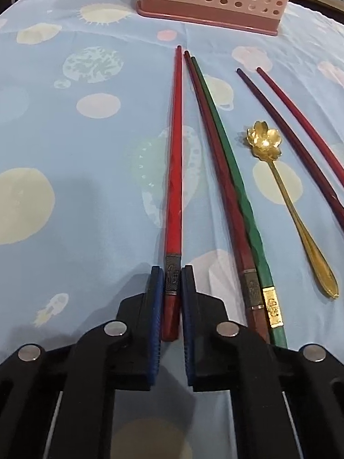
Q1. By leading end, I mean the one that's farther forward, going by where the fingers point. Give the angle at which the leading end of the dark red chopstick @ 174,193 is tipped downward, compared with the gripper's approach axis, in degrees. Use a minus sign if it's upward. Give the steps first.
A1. Ends: upper 178,46; lower 169,341
Axis, lower to upper (right, down, forward): x=0.03, y=-0.90, z=0.44
Fingers: x=-0.01, y=-0.36, z=0.93
Result: -43

